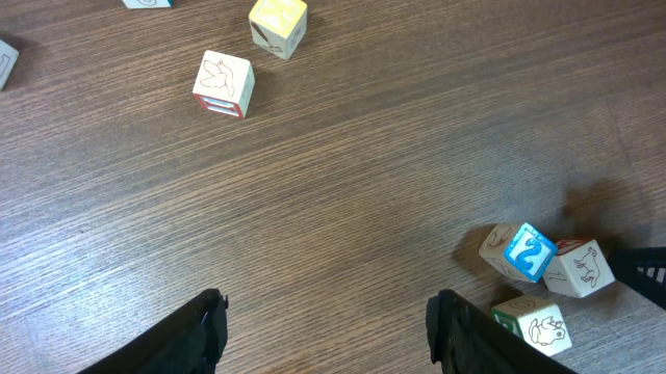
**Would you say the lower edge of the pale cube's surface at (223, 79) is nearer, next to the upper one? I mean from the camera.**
yes

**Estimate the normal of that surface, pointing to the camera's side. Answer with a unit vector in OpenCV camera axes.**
x=0.11, y=-0.11, z=-0.99

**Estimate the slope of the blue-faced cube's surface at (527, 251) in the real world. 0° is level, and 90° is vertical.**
1°

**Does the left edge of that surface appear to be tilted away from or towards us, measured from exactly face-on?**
towards us

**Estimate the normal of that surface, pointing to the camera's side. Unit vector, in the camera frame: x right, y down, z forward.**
x=0.12, y=-0.13, z=-0.98

